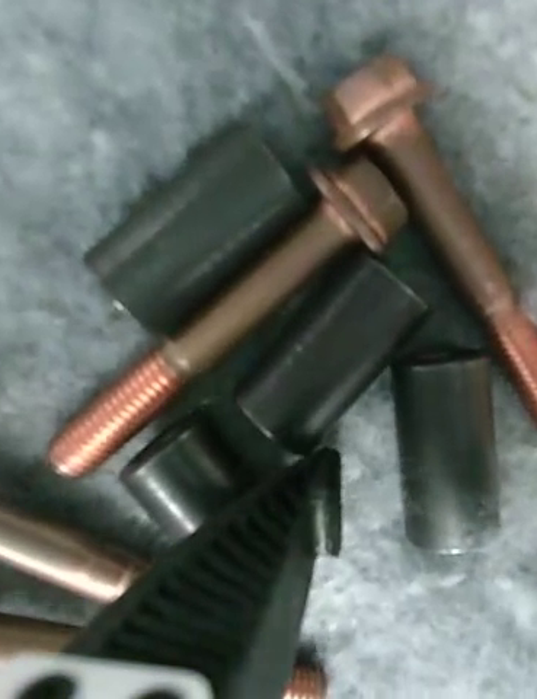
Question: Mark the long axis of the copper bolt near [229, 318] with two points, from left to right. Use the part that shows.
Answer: [55, 469] and [387, 181]

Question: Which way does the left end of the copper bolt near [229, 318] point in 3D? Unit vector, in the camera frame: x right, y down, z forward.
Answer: (-0.74, 0.64, 0.20)

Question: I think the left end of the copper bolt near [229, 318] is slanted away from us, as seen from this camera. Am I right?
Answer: Yes.

